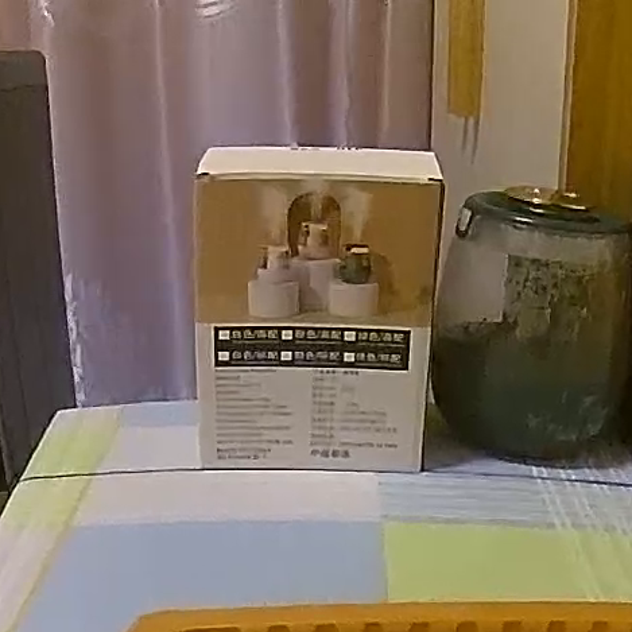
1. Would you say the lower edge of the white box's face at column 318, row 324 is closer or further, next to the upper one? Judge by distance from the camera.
further
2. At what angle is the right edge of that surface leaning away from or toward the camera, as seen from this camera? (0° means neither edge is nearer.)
1 degree toward
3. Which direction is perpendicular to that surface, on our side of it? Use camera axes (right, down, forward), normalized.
x=-0.02, y=0.25, z=-0.97
